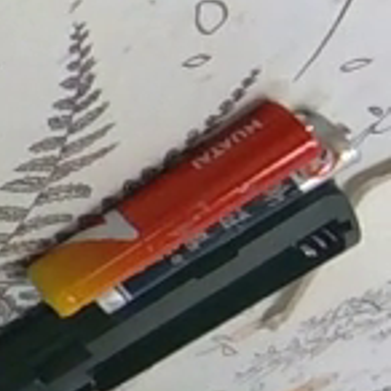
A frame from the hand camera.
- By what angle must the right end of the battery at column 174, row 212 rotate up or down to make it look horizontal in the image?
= turn it 35 deg down
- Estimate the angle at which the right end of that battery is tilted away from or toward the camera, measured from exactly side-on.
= 2 deg away
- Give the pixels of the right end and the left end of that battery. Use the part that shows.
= column 321, row 111 and column 46, row 300
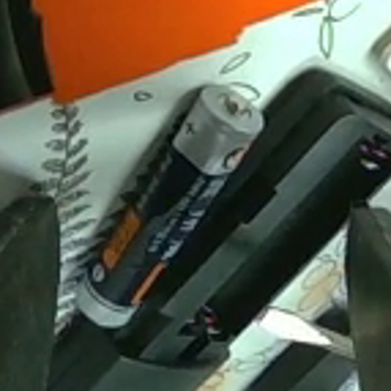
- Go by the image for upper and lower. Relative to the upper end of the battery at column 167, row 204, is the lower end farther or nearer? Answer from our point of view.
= farther
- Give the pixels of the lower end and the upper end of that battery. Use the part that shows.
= column 91, row 317 and column 240, row 93
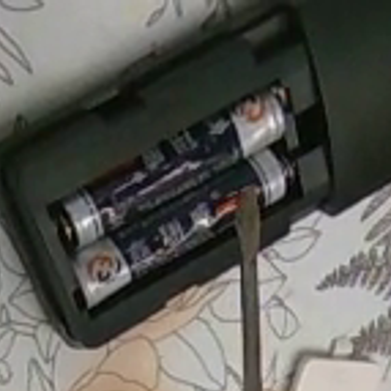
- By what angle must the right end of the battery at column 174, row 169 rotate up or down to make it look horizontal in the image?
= turn it 29 deg down
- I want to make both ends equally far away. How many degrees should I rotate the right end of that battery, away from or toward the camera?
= turn it 22 deg toward the camera
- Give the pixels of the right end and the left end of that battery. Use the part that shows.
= column 290, row 104 and column 61, row 232
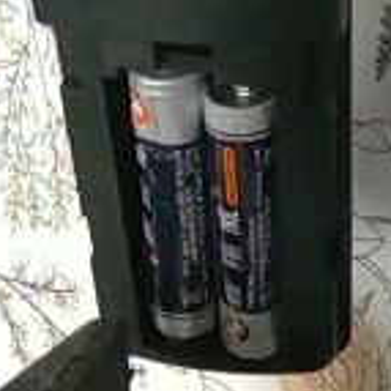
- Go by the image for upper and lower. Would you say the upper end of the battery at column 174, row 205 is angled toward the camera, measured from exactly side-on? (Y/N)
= Y
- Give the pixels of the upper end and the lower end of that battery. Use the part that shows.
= column 161, row 69 and column 187, row 340
